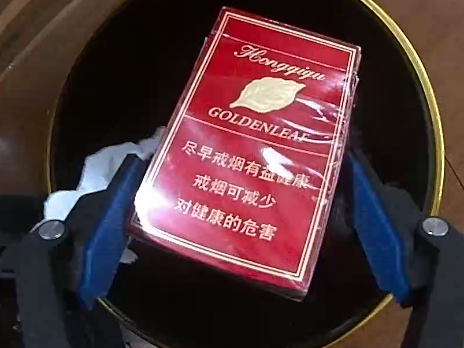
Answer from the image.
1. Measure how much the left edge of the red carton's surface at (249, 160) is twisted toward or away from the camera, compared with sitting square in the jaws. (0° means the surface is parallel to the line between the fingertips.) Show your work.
Normal (right, down, forward): (-0.03, -0.28, -0.96)
Line between the fingertips: (1.00, 0.01, -0.03)
Result: 0°
